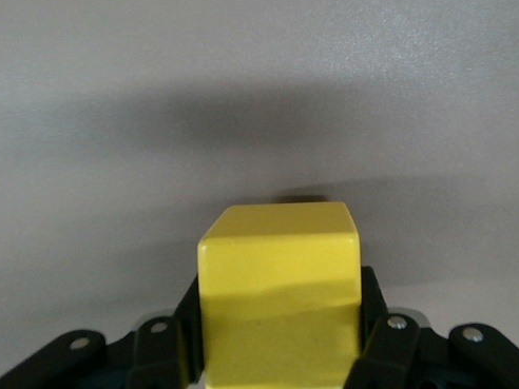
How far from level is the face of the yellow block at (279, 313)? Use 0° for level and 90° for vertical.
7°
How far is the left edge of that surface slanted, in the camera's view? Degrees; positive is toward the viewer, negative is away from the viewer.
-6
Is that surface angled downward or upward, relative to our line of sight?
Downward
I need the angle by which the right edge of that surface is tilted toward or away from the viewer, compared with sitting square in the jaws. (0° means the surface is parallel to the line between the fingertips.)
2° toward the viewer
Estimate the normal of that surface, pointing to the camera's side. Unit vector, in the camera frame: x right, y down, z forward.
(-0.15, 0.14, -0.98)
